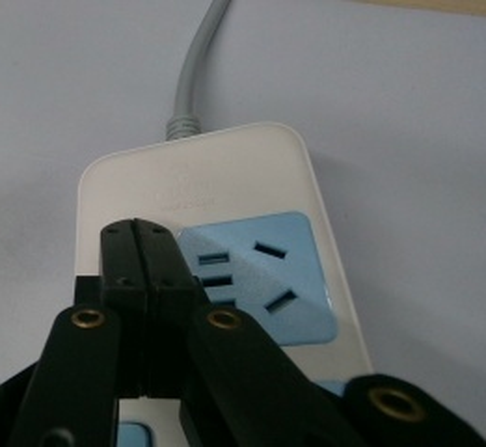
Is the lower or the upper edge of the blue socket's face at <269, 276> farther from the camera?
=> the upper edge
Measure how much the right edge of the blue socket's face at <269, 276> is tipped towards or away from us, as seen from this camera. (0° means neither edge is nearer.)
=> away from us by 5°
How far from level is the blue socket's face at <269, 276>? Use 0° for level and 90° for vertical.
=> 4°
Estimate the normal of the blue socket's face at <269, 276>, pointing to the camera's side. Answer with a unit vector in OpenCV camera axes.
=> [0.02, -0.48, -0.88]
